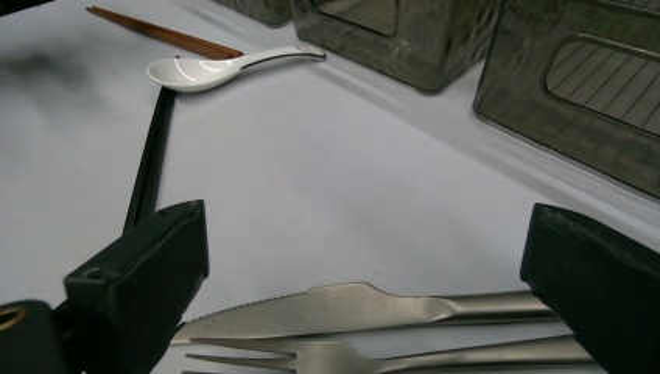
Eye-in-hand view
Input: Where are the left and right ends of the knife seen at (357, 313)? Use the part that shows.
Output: (173, 322) and (552, 301)
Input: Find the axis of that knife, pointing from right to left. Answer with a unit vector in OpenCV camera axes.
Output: [-0.99, 0.08, 0.08]
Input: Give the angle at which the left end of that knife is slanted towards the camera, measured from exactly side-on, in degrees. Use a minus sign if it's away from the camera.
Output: -2
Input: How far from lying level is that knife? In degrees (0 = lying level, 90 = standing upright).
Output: 1°
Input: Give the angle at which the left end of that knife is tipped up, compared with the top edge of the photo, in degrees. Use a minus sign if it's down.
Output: -3
